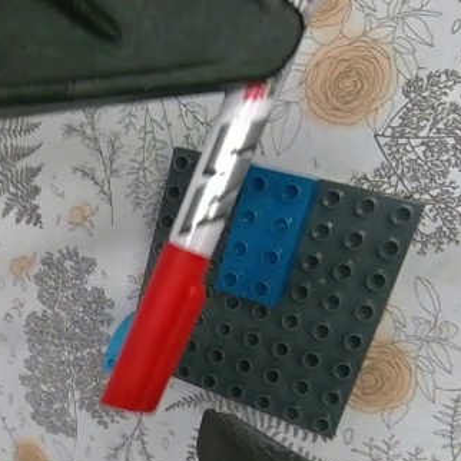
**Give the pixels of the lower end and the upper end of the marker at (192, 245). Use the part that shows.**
(128, 413) and (264, 55)

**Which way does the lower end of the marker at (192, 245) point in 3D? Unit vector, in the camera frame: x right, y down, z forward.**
x=-0.35, y=0.94, z=0.00

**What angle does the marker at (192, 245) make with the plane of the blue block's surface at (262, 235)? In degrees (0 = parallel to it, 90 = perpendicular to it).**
10 degrees

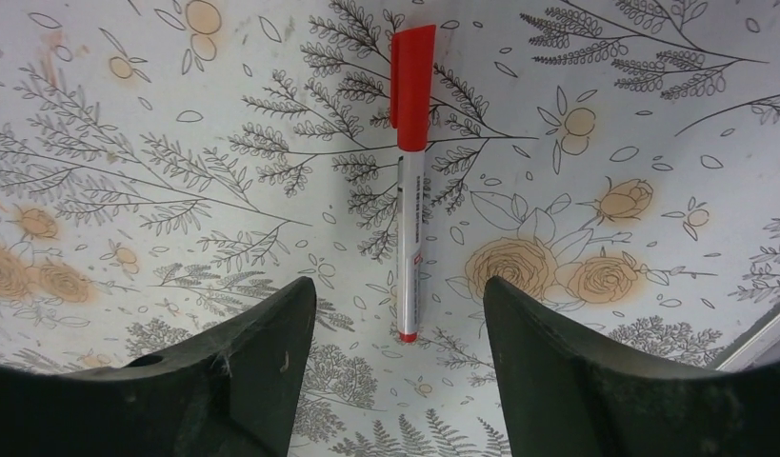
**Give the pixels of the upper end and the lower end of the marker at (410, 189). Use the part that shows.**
(413, 24) and (407, 342)

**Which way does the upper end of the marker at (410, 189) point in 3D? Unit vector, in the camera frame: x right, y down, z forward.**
x=-0.01, y=-0.85, z=-0.52

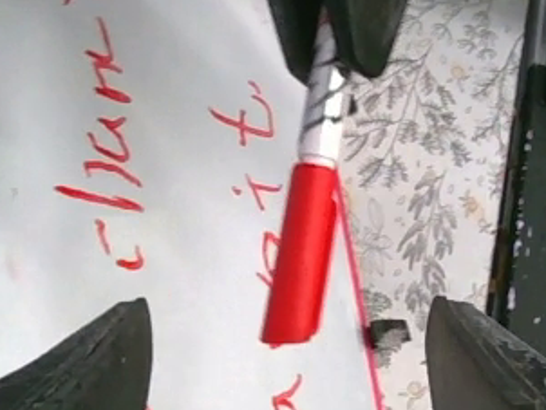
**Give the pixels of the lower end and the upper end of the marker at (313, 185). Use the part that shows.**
(290, 347) and (337, 21)

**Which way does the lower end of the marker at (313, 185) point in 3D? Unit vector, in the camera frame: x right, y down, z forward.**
x=-0.15, y=0.97, z=-0.18

